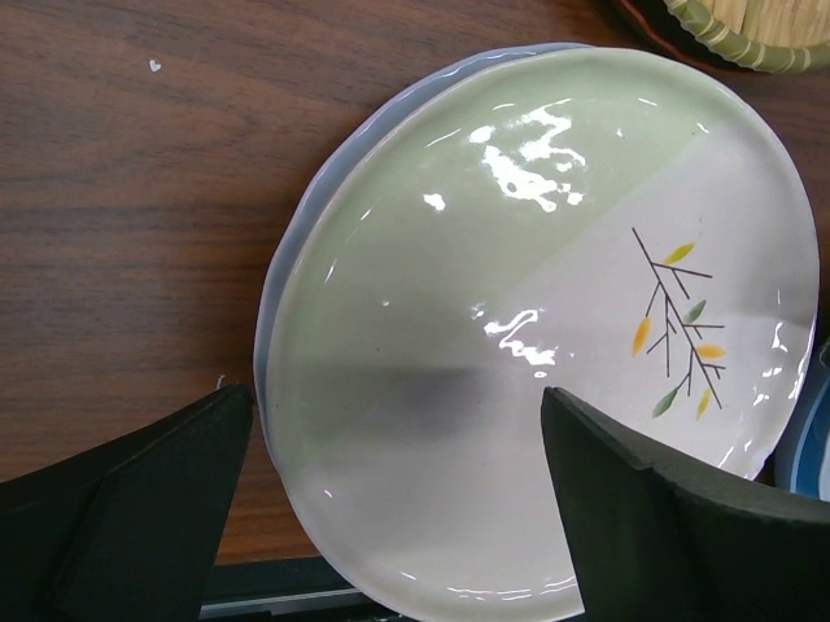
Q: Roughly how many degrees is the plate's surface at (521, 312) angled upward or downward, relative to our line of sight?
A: 17° down
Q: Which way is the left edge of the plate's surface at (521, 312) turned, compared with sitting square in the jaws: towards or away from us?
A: towards
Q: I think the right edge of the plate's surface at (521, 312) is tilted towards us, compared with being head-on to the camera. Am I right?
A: nope
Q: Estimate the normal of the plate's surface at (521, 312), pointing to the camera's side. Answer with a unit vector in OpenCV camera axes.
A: [0.26, 0.26, -0.93]
